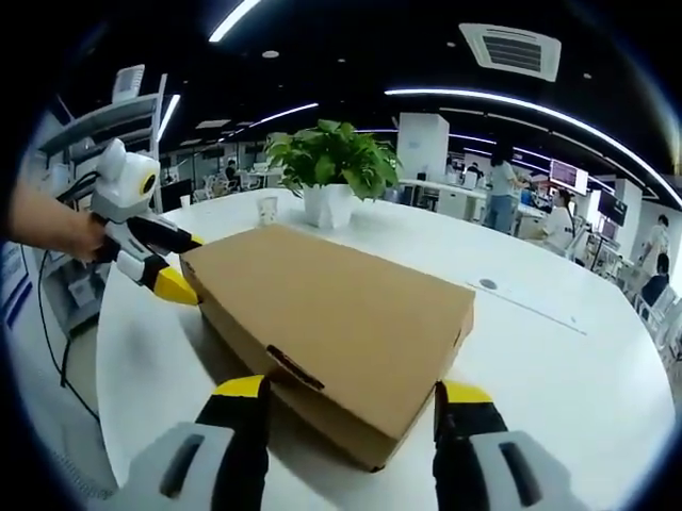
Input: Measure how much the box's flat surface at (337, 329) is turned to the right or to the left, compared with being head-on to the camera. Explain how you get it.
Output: Normal (right, down, forward): (0.00, -0.89, -0.45)
Result: 2° to the left
